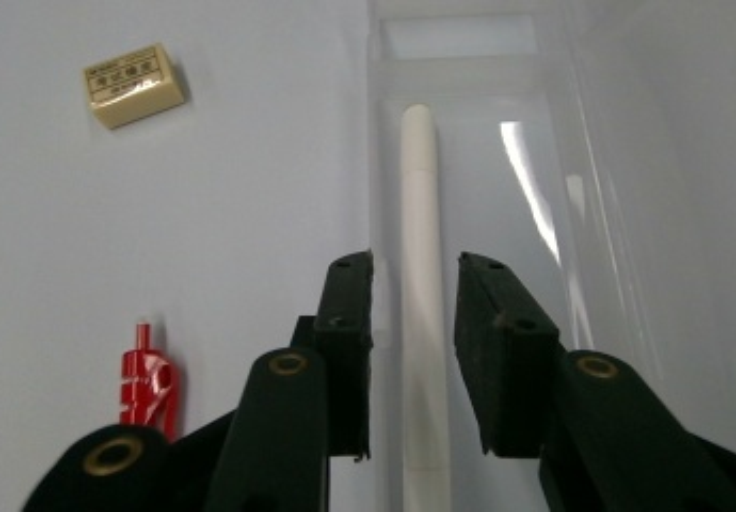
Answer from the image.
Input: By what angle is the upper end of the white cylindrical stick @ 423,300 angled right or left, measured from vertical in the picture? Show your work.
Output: Ends: upper 417,105; lower 428,511
Result: left by 2 degrees
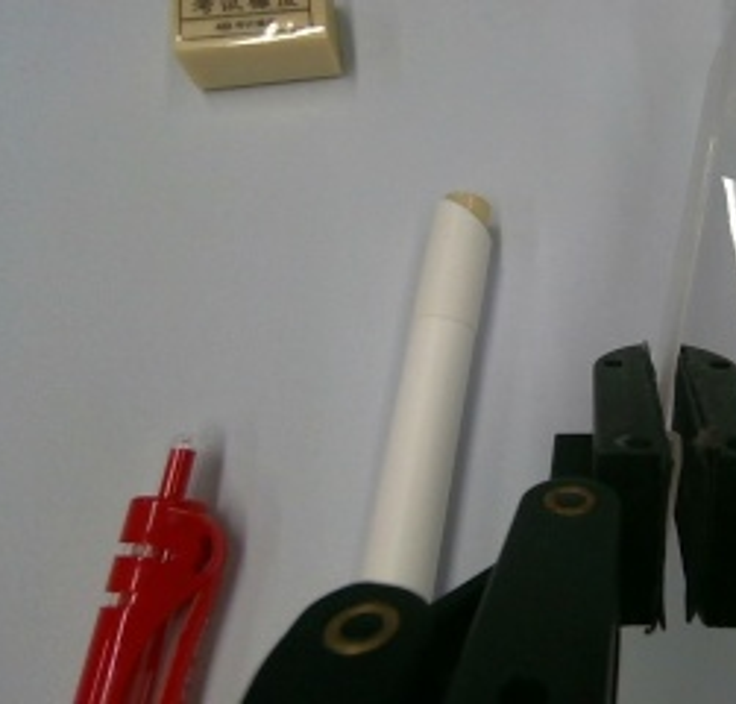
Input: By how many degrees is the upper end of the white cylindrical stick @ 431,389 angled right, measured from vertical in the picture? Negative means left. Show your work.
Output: Ends: upper 469,194; lower 392,596
Result: 11
